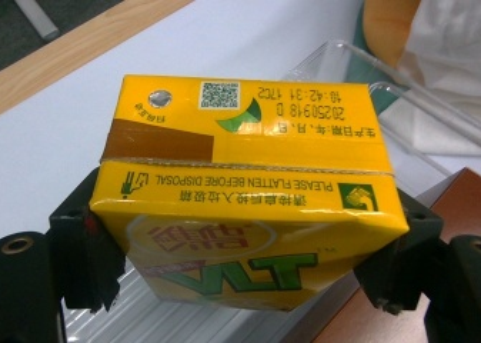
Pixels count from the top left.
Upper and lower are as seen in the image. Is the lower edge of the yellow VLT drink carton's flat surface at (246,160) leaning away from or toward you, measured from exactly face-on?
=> toward
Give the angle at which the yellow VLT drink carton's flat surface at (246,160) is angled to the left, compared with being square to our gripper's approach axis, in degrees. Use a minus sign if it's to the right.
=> 2
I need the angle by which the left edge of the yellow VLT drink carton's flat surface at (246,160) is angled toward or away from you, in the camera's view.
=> 6° toward
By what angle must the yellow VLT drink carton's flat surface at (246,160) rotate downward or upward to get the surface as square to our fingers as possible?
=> turn it 44° down
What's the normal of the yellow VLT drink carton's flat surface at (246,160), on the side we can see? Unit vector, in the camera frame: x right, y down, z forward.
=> x=0.08, y=-0.45, z=-0.89
